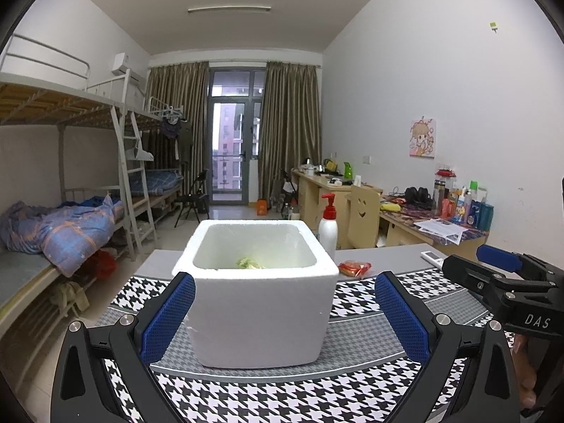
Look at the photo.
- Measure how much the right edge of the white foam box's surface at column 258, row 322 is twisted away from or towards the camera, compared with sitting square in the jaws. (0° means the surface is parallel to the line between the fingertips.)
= 8° away
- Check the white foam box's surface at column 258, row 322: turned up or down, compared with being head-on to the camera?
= down
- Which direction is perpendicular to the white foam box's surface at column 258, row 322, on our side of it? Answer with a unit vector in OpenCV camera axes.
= x=0.15, y=0.27, z=-0.95
